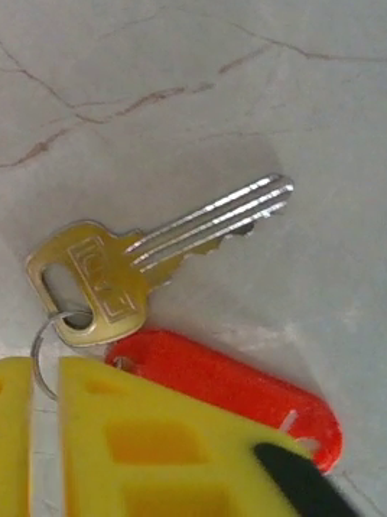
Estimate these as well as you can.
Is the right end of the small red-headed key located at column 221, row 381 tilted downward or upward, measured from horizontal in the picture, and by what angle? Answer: 22° downward
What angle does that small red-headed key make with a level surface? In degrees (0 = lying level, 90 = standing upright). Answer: 0°
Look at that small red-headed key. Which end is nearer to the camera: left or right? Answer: the left end
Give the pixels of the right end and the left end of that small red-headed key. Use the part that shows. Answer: column 346, row 432 and column 113, row 337
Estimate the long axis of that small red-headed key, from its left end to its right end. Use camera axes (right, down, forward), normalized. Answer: [0.92, 0.35, 0.19]
